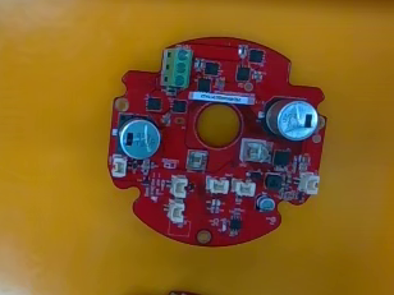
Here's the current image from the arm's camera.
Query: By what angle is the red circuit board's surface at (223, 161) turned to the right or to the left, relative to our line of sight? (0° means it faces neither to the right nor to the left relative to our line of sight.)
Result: 14 degrees right.
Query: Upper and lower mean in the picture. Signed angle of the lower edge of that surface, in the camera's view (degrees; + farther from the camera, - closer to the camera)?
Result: 9
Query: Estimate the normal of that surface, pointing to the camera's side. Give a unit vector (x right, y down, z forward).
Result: [0.19, 0.13, -0.97]
